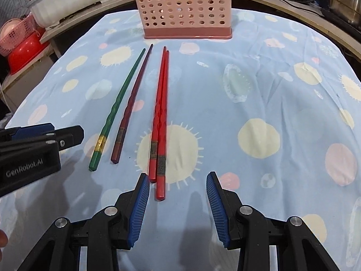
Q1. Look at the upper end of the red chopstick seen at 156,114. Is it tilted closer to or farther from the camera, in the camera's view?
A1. Farther from the camera.

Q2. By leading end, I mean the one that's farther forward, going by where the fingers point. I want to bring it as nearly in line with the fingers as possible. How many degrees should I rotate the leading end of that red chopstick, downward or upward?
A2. Turn it downward by 41 degrees.

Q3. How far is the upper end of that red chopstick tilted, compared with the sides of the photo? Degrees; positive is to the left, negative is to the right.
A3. -6

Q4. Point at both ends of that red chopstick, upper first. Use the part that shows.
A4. 165,46 and 151,182

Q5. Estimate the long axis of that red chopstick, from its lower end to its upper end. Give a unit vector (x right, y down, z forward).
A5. [-0.01, -0.83, 0.56]

